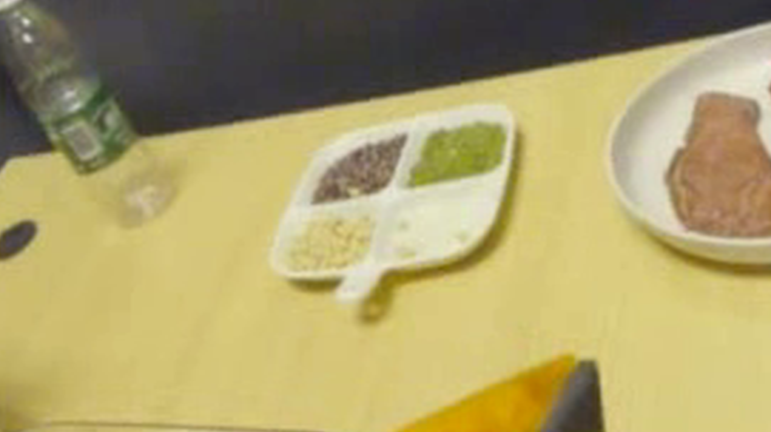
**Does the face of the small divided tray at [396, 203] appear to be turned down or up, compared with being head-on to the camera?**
up

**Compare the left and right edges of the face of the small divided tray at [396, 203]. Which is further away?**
left

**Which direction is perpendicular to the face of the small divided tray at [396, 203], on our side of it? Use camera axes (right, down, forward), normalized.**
[-0.43, -0.71, -0.55]

